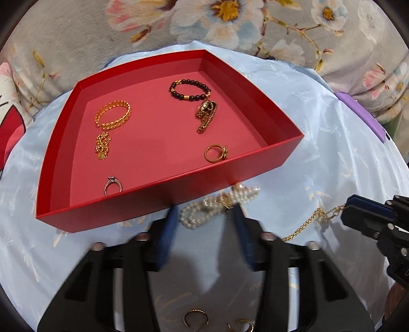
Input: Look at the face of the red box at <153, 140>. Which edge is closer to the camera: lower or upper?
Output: the lower edge
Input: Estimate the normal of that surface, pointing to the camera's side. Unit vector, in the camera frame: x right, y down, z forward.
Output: x=0.06, y=-0.53, z=-0.85
